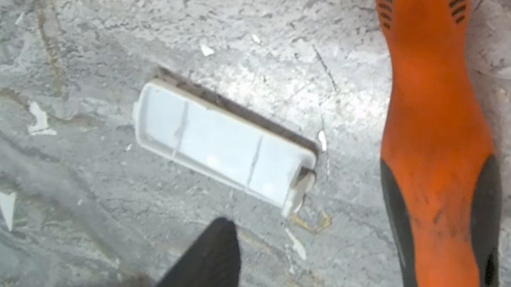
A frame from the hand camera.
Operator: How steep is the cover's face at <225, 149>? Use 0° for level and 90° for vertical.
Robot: 1°
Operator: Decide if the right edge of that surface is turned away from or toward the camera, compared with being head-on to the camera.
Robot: toward
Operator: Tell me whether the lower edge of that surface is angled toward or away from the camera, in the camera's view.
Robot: away
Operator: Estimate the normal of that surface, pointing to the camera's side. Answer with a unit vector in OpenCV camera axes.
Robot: [-0.43, 0.54, -0.73]
